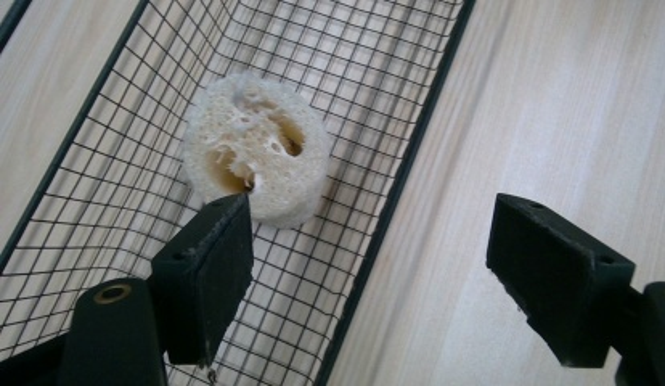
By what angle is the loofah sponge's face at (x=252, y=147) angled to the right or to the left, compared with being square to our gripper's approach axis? To the right by 3 degrees.
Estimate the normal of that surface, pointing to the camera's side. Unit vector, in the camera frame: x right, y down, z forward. [0.03, 0.10, -0.99]
